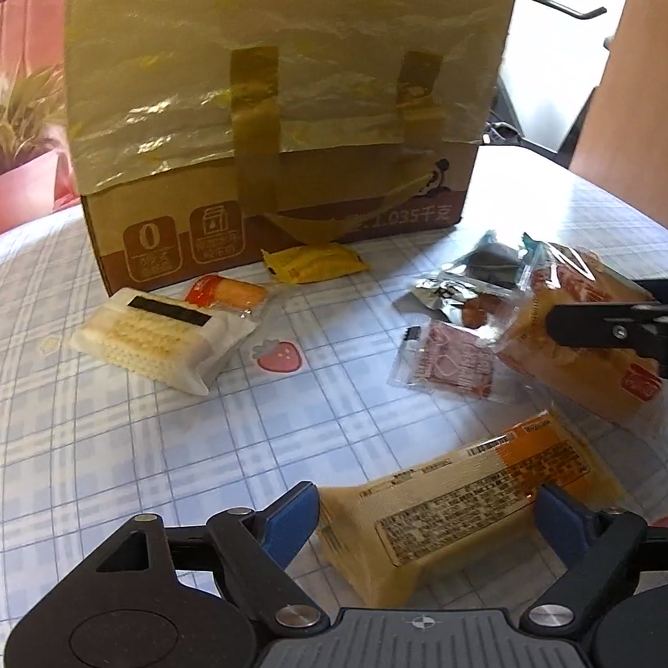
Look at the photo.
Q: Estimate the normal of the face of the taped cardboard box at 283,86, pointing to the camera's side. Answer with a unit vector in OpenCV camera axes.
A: x=0.39, y=0.62, z=-0.68
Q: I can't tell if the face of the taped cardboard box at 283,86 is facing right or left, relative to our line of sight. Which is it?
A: Right
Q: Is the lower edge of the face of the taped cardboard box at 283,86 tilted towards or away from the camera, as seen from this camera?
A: Away
